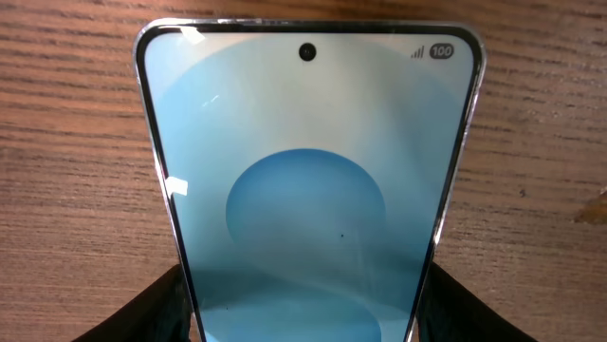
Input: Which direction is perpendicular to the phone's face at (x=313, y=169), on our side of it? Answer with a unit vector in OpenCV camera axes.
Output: [0.00, 0.43, -0.90]
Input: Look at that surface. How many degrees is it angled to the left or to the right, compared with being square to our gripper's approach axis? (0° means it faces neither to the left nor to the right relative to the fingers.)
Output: 0°.
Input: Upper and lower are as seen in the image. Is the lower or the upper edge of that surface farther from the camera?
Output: The lower edge.
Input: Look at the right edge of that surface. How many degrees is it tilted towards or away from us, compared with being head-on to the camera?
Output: 2° away from us.
